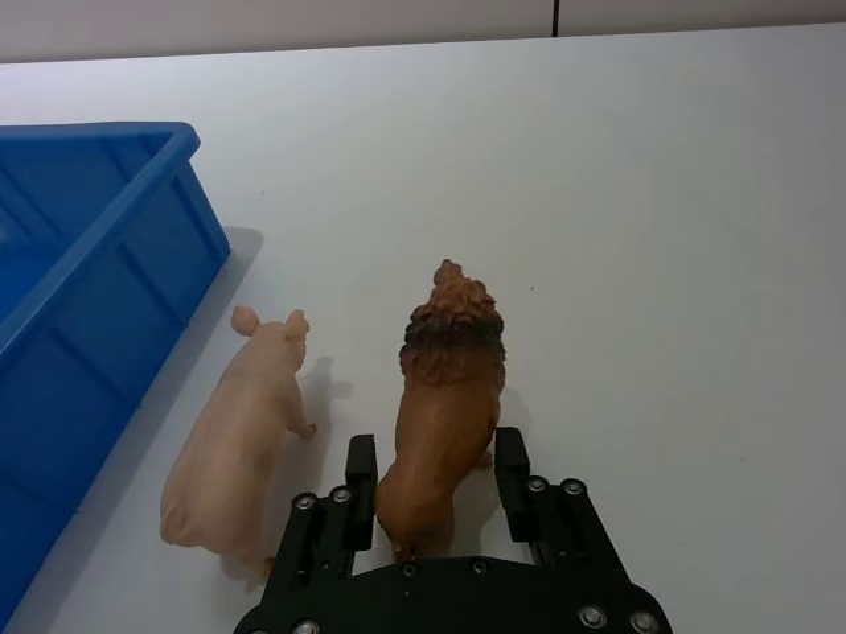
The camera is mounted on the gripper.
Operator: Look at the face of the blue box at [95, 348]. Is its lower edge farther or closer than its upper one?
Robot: farther
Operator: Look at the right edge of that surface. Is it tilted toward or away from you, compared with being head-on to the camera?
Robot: away from me
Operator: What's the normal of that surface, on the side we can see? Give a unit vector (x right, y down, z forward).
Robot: [0.98, 0.11, -0.14]
